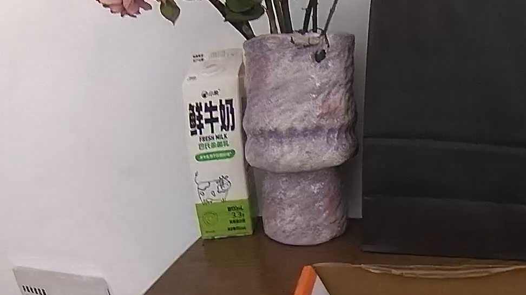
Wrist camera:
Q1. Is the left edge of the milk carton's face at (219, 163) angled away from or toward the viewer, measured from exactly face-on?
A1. away

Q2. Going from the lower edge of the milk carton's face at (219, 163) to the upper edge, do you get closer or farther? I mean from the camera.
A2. closer

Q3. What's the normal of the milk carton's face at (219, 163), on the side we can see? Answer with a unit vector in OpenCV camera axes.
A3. [-0.13, 0.19, -0.97]

